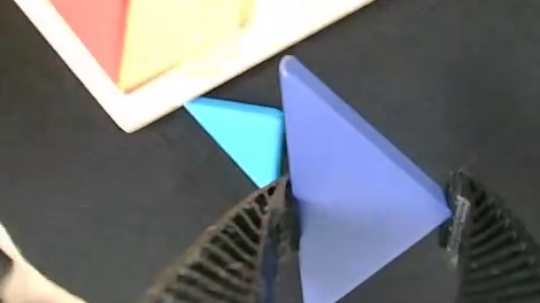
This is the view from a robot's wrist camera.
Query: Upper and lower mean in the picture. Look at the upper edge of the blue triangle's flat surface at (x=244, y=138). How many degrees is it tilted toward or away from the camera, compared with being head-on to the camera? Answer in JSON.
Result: {"direction": "toward", "degrees": 26}
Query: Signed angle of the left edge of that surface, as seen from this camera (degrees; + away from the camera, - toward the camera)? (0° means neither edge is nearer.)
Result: 12
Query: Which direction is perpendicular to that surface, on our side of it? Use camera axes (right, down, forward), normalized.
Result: x=-0.14, y=0.45, z=-0.88
